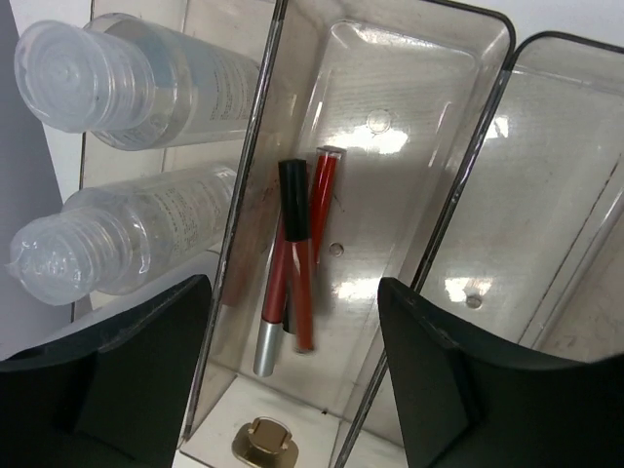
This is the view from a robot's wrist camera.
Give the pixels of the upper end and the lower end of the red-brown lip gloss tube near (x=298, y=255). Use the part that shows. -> (x=291, y=159) and (x=306, y=352)
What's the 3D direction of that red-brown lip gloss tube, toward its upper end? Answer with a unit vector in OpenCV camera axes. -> x=-0.06, y=-0.95, z=-0.30
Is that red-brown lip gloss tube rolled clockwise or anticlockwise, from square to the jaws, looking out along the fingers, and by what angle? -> Anticlockwise by 5°.
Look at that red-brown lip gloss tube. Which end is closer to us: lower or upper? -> Upper.
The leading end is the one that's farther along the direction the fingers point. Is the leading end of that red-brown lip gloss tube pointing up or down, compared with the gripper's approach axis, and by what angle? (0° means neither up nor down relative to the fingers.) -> Up by 58°.
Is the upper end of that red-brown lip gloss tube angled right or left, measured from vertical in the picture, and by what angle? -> Left by 5°.
